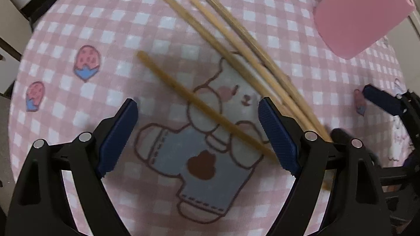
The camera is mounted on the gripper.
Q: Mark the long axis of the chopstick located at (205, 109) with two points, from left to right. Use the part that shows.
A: (136, 53) and (278, 158)
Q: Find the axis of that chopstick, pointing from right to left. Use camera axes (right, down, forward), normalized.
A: x=-0.79, y=-0.60, z=-0.07
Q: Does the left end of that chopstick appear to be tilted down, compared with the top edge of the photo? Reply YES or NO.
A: NO
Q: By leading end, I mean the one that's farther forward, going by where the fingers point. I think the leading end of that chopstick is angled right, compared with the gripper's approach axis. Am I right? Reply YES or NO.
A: NO
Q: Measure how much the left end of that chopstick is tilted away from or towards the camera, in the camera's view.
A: towards the camera by 2 degrees
